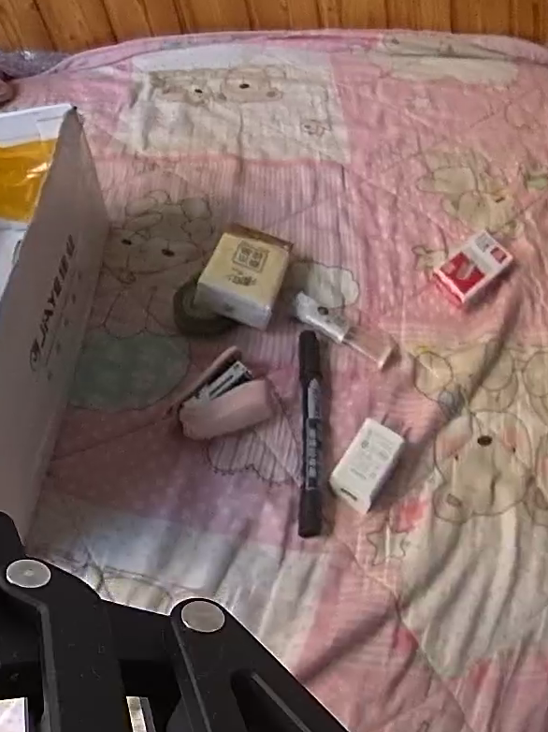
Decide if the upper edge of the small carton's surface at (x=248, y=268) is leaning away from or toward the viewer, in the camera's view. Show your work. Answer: Normal (right, down, forward): x=0.25, y=-0.61, z=-0.75
Result: away from the viewer
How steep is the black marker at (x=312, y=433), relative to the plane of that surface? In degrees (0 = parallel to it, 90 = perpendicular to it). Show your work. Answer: Ends: lower (x=307, y=537); upper (x=307, y=329)
Axis, upper to lower (right, down, forward): x=0.02, y=0.80, z=-0.59
Other normal: x=0.25, y=-0.61, z=-0.75
Result: 2 degrees
